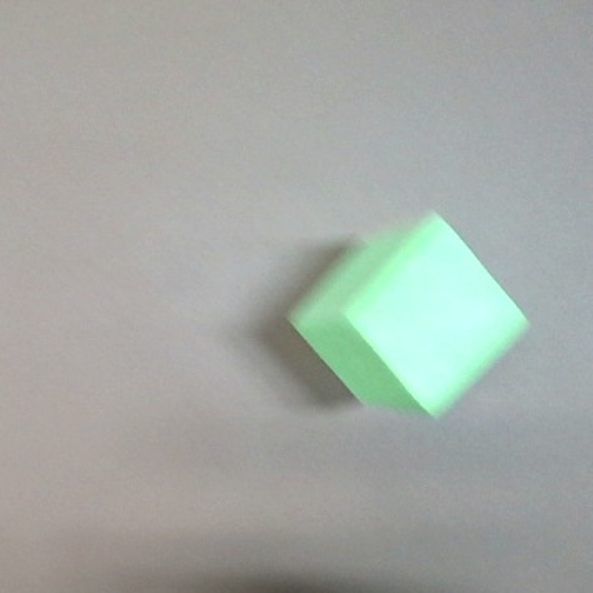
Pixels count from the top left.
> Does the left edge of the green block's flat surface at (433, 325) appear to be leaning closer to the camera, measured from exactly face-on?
Yep
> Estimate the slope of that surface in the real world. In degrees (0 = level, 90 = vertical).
1 deg
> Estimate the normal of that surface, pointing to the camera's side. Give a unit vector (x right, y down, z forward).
(0.39, -0.04, -0.92)
